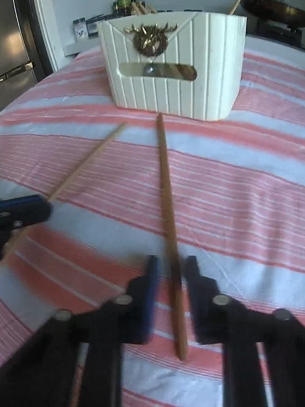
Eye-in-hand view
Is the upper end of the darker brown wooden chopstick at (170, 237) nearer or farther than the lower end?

Farther

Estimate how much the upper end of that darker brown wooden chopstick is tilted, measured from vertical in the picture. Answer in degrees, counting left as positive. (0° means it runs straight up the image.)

5

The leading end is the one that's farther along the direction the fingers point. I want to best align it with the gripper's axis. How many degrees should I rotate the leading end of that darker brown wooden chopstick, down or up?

Turn it 43° down

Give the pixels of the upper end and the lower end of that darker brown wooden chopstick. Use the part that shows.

(159, 113) and (182, 360)

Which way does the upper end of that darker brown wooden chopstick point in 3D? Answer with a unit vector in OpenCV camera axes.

[-0.04, -0.83, 0.55]

